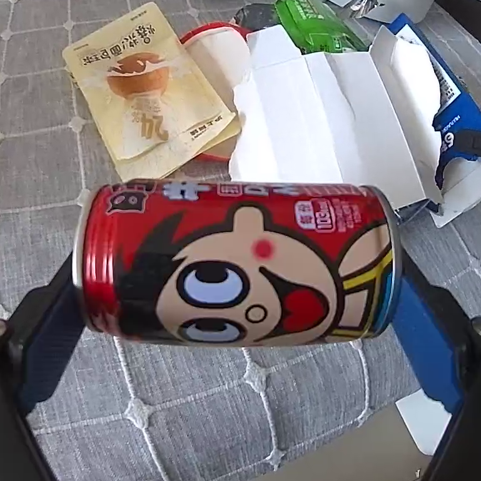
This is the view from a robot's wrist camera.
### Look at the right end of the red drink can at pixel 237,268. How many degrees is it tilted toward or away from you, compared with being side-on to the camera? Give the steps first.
Ends: right 402,262; left 73,259
Axis, left to right (right, down, forward): (1.00, 0.02, 0.10)
Result: away by 6 degrees

